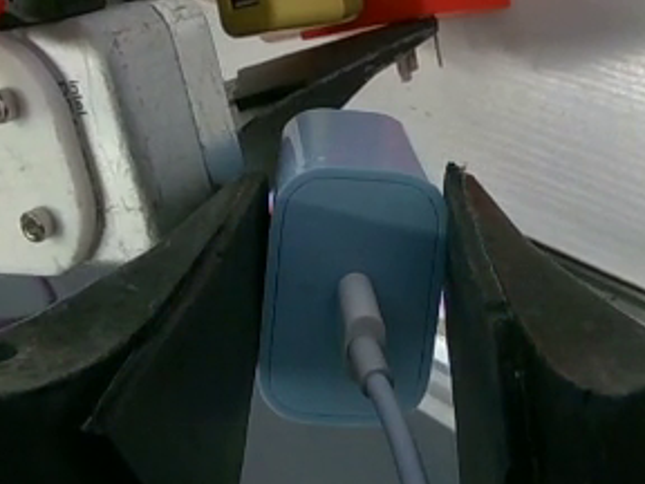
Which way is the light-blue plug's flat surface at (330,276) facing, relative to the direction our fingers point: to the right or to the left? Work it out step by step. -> Normal (right, down, forward): [0.05, 0.30, -0.95]
Fingers: [0.05, -0.87, 0.49]
Result: Right.
